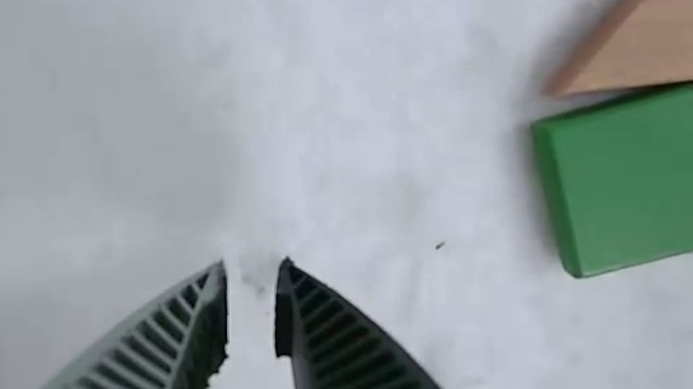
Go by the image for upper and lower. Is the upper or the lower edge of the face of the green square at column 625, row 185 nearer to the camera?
the upper edge
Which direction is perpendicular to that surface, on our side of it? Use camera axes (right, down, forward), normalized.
[0.06, 0.20, -0.98]
